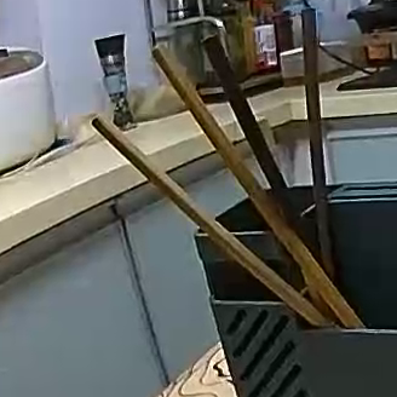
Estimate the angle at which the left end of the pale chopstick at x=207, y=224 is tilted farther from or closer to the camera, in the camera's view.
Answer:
6 degrees closer to the camera
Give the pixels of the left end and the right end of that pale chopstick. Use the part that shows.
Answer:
x=93, y=117 and x=325, y=327
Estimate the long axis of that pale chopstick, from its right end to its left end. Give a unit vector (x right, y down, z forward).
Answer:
(-0.75, -0.66, -0.06)
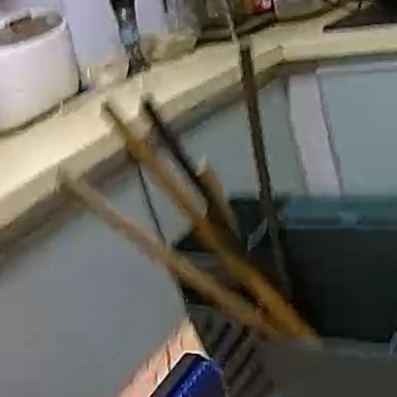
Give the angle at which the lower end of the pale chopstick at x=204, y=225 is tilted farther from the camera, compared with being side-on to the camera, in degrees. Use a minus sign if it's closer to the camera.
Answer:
7
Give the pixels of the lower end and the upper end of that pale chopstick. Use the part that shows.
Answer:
x=312, y=342 and x=104, y=102
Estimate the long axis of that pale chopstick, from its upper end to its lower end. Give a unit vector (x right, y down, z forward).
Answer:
(0.66, 0.75, 0.09)
